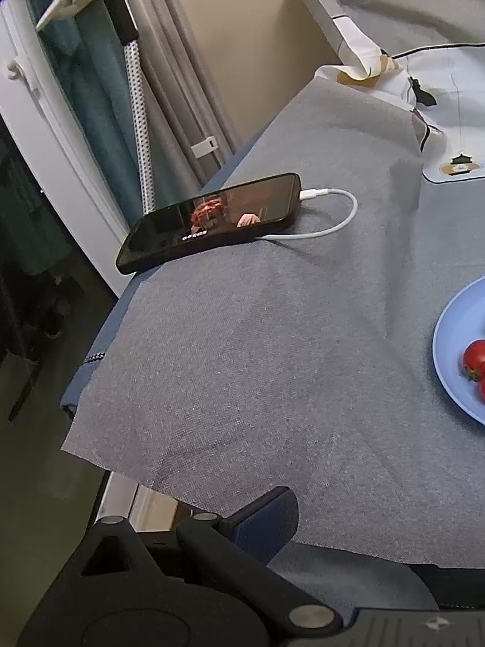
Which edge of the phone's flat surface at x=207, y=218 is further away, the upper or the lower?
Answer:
The upper edge.
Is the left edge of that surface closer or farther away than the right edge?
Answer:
Farther away.
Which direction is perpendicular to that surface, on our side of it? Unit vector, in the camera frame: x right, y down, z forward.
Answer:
[-0.37, -0.66, -0.66]
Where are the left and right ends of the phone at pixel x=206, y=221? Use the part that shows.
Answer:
x=113, y=256 and x=302, y=195
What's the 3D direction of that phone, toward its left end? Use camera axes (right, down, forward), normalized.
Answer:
[-0.93, 0.22, 0.30]
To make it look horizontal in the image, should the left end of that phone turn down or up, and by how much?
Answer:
Turn it up by 18°.
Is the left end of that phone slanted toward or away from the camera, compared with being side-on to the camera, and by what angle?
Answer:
Away from the camera by 20°.
